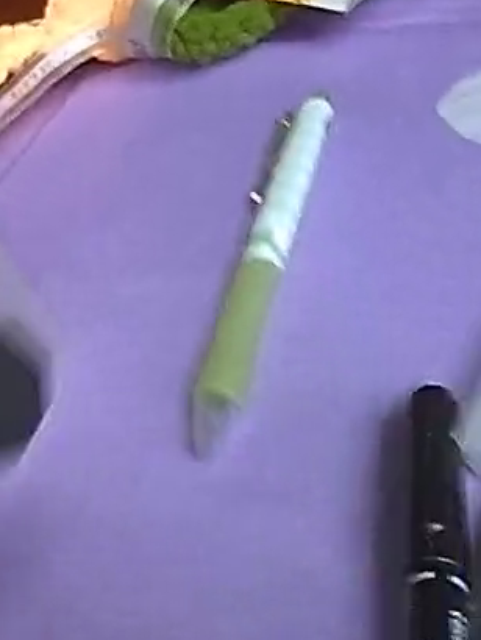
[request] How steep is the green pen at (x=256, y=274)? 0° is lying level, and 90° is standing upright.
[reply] 1 degree
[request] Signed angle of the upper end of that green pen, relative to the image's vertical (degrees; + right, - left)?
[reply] 18
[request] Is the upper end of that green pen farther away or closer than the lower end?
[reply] Farther away
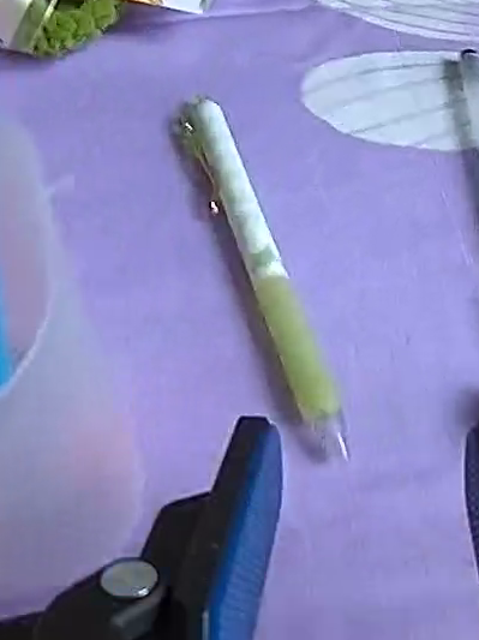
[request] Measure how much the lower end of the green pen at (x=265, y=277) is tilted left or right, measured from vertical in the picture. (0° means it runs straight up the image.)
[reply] Right by 22 degrees
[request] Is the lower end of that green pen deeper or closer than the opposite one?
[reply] Closer
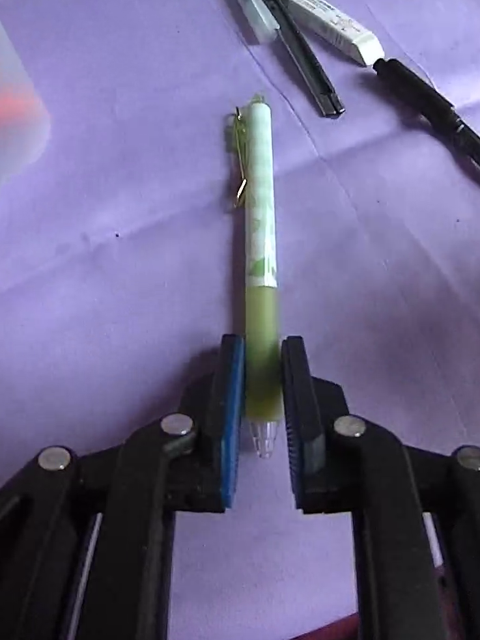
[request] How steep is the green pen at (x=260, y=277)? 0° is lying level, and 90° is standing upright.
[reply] 2 degrees
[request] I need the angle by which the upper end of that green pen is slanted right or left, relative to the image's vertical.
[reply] Left by 1 degree
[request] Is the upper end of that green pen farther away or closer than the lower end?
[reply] Farther away
